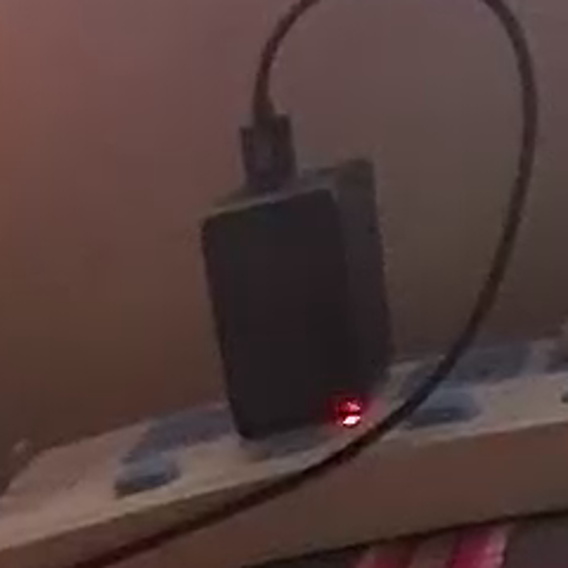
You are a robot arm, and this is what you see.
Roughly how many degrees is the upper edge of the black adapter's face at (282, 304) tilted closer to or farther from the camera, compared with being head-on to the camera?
closer to the camera by 14 degrees
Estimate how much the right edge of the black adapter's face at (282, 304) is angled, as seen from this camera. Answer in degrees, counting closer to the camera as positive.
5
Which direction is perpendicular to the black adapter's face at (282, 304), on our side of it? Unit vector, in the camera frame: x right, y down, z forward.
[-0.09, 0.23, -0.97]
